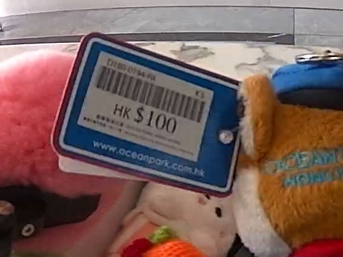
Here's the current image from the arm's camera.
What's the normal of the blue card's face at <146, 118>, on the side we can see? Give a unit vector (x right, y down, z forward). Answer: (0.23, -0.08, -0.97)
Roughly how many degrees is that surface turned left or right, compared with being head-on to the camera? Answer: 10 deg right
